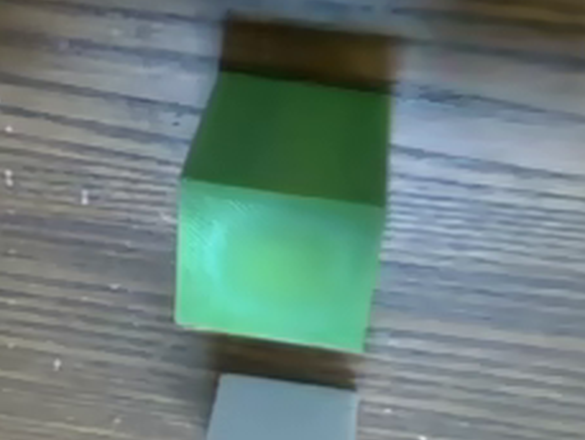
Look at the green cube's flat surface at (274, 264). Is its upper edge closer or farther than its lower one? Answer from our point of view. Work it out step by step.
Normal (right, down, forward): (-0.12, 0.57, -0.82)
Result: closer

